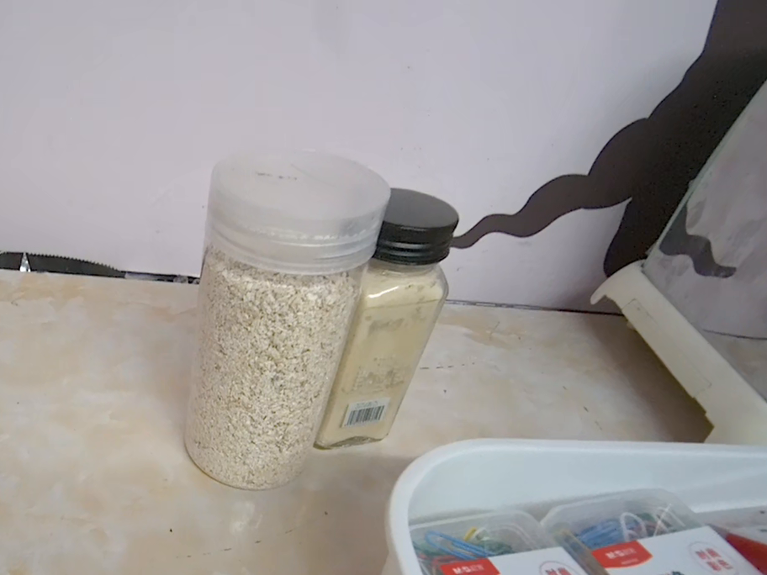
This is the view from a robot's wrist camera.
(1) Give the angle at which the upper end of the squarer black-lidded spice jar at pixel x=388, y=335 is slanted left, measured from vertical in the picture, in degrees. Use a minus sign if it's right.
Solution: -17
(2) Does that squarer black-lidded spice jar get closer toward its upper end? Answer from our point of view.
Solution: Yes
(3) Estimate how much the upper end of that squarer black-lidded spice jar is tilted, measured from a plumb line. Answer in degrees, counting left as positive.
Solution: 3
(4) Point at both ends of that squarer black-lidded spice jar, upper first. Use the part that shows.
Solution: x=432, y=193 and x=349, y=458
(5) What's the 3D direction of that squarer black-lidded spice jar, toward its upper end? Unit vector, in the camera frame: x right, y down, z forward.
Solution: x=0.21, y=-0.90, z=-0.39
